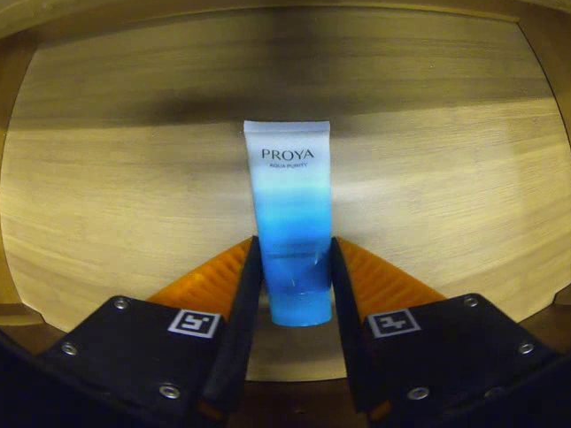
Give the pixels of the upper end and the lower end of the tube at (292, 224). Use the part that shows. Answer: (284, 118) and (301, 327)
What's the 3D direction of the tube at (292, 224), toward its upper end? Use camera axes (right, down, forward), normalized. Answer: x=-0.06, y=-0.98, z=-0.17
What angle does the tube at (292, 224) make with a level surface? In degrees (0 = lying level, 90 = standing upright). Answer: 6°.
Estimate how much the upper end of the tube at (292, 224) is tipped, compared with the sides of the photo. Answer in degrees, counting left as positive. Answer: 5
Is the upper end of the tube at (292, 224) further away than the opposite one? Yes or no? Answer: No.
